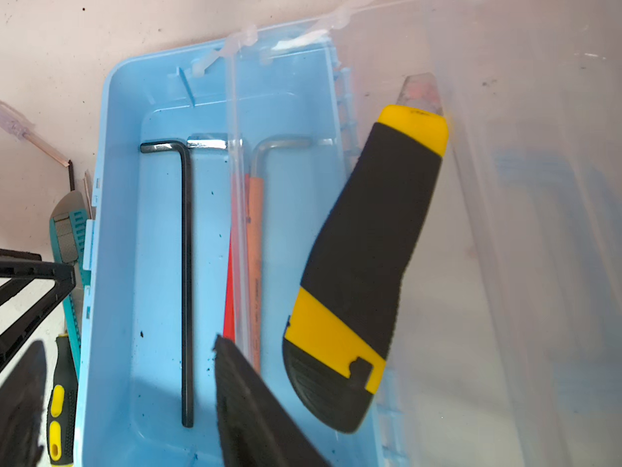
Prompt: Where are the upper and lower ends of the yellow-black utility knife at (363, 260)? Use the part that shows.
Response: (414, 107) and (311, 413)

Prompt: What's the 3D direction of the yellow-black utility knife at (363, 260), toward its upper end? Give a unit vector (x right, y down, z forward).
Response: (0.35, -0.91, 0.21)

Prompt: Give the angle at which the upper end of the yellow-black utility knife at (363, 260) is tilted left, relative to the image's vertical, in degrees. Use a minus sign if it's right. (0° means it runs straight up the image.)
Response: -19

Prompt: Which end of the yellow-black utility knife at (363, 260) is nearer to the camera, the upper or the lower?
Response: The lower end

